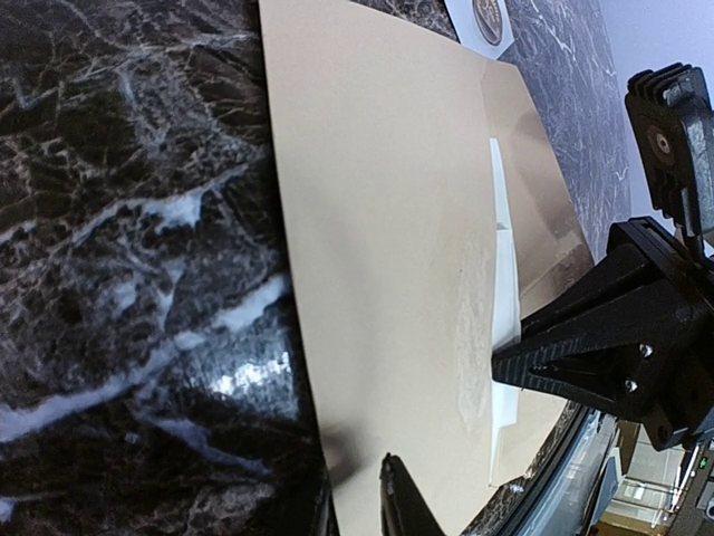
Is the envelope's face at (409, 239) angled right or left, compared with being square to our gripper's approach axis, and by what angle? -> 43° right
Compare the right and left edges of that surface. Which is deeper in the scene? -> Right
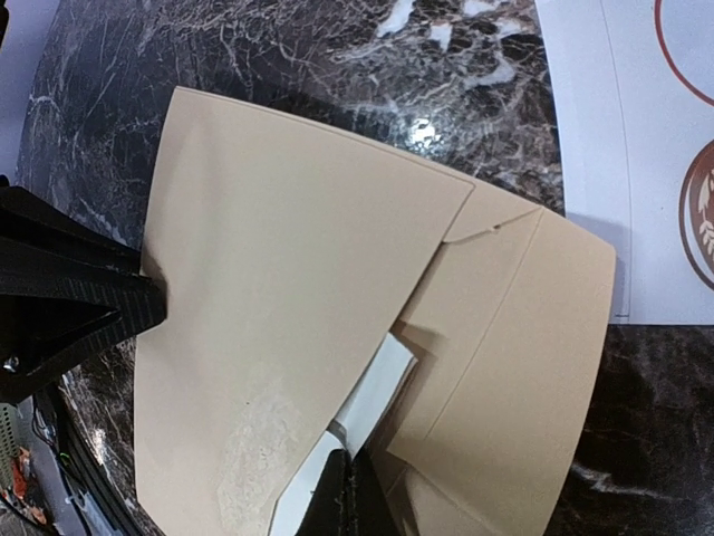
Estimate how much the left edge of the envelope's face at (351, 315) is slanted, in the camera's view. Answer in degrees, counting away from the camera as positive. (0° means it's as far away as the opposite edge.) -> 29
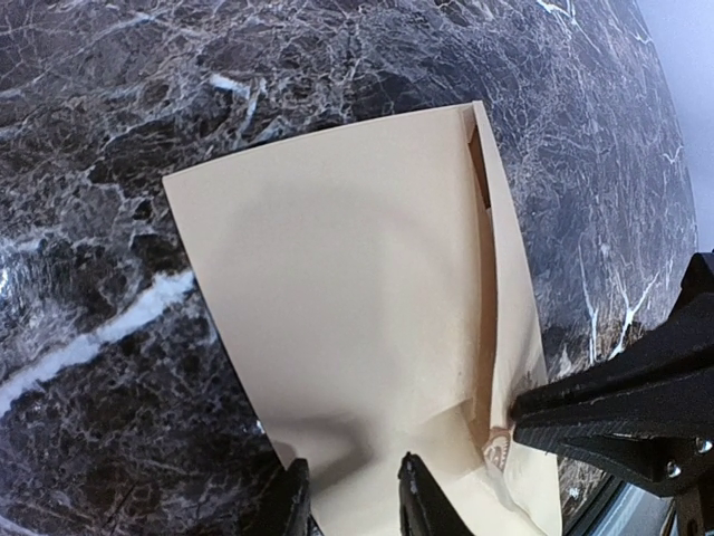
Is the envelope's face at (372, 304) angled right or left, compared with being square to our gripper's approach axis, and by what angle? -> 32° right
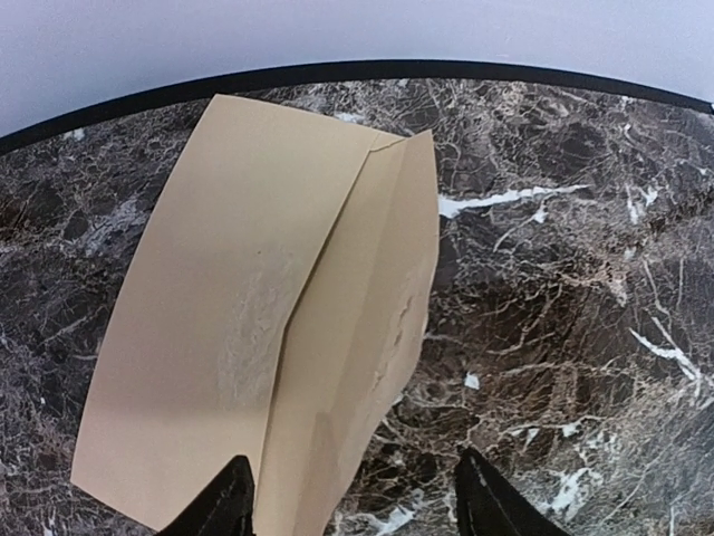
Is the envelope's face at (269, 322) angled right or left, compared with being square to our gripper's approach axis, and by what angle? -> 7° right
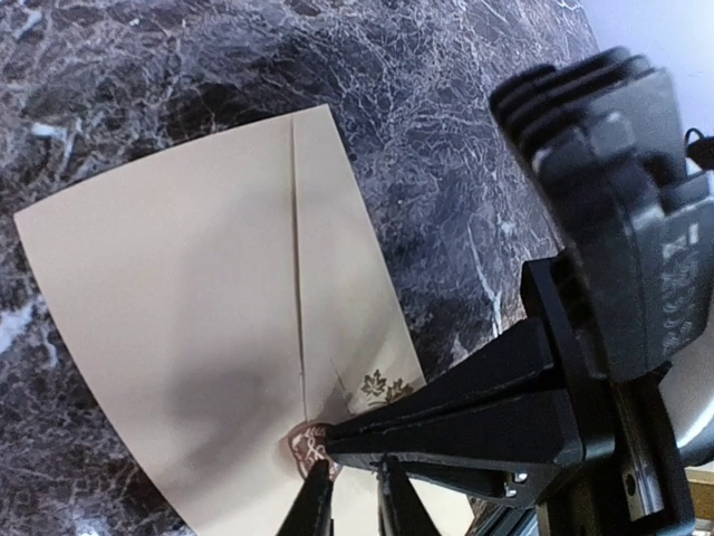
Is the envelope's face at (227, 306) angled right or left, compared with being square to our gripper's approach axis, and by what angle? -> 39° right
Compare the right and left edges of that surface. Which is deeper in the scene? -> Right
